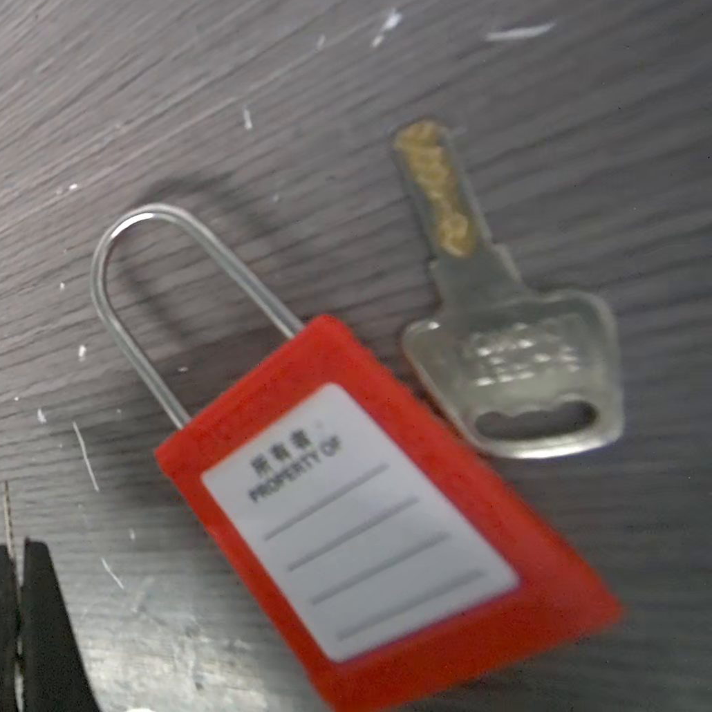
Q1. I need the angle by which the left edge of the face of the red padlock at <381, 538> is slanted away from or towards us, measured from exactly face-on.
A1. away from us by 1 degree

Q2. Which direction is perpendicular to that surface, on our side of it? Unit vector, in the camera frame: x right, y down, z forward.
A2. [-0.02, 0.05, -1.00]

